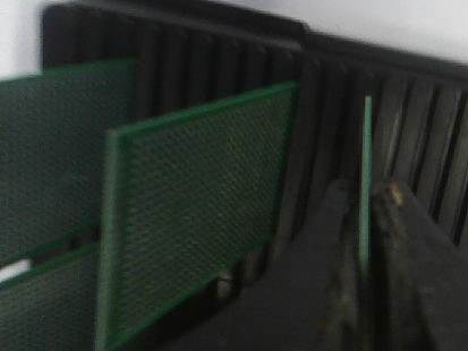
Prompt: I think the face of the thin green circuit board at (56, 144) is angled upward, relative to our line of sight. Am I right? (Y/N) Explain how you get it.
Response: Normal (right, down, forward): x=0.79, y=0.29, z=-0.55
Result: N

